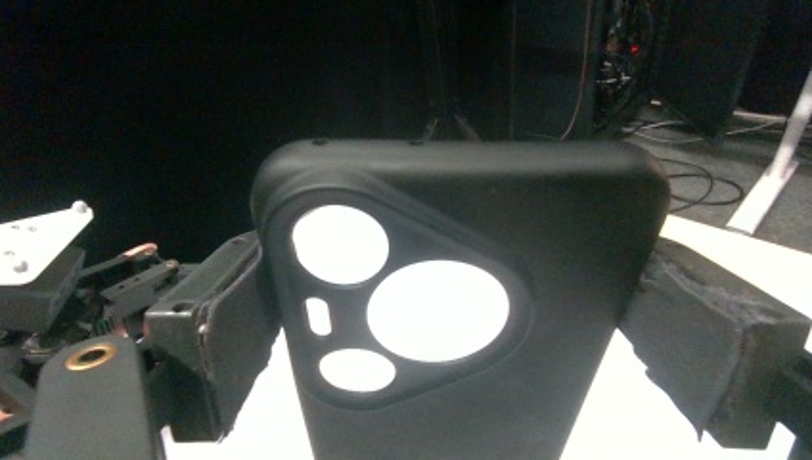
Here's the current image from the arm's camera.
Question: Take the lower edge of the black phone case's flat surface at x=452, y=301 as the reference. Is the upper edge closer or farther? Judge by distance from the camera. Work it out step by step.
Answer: Normal (right, down, forward): x=0.02, y=0.45, z=-0.89
Result: closer

